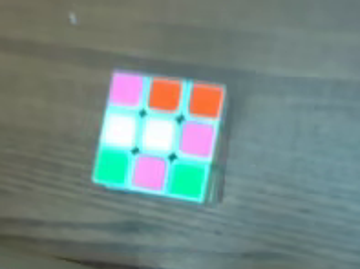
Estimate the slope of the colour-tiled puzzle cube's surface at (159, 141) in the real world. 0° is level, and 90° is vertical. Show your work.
Normal (right, down, forward): x=-0.18, y=-0.15, z=-0.97
Up: x=-0.16, y=-0.16, z=-0.97
Result: 1°
